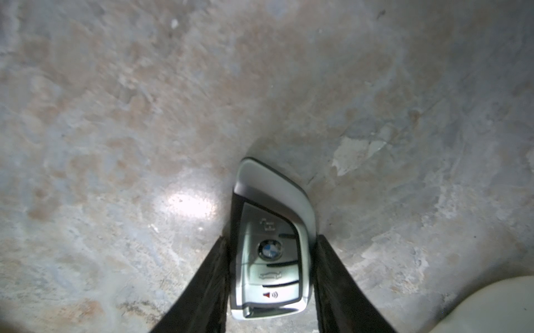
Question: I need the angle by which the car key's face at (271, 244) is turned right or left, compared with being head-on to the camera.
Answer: 6 degrees right.

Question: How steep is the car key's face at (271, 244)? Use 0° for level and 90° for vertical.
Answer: 11 degrees.

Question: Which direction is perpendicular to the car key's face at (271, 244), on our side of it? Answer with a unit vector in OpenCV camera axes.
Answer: x=0.07, y=0.07, z=-1.00

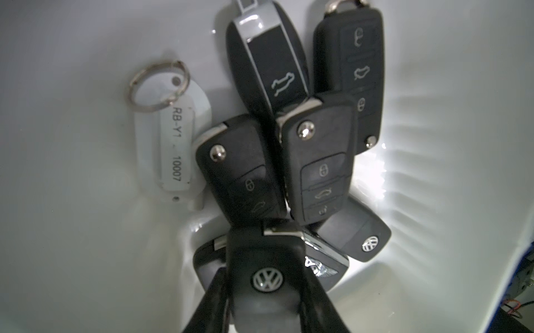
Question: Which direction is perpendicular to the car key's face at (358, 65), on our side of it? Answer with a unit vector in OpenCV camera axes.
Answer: x=0.22, y=0.33, z=-0.92

